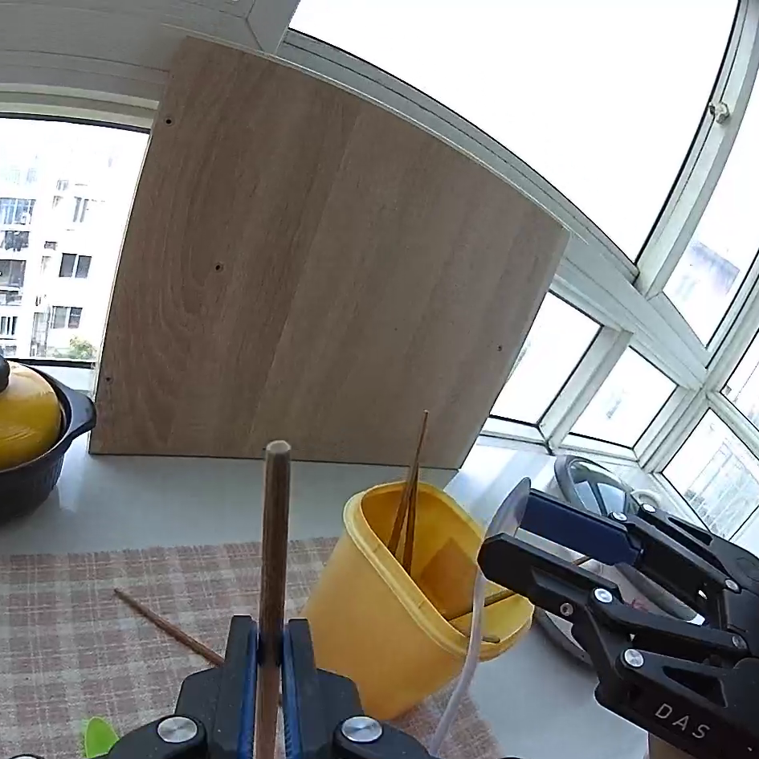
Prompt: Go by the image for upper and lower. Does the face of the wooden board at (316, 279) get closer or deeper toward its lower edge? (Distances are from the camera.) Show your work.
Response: Normal (right, down, forward): [0.54, 0.44, -0.72]
Result: Deeper

